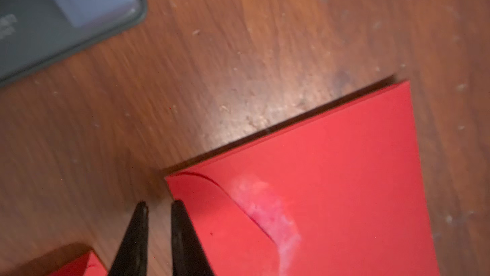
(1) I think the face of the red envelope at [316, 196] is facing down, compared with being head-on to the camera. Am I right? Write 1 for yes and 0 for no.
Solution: 1
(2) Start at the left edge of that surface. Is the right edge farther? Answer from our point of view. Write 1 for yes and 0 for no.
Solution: 1
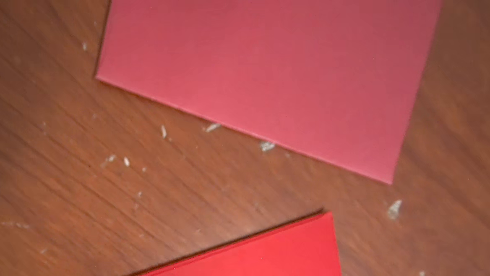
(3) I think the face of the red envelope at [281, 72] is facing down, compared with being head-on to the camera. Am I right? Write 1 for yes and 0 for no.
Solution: 0
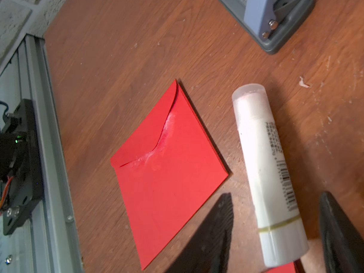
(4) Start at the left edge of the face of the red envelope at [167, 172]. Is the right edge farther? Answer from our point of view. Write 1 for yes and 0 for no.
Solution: 0
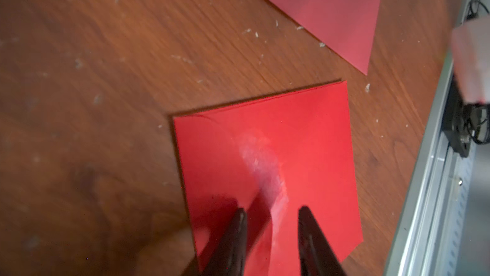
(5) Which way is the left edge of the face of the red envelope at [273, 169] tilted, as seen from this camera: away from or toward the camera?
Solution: Toward.
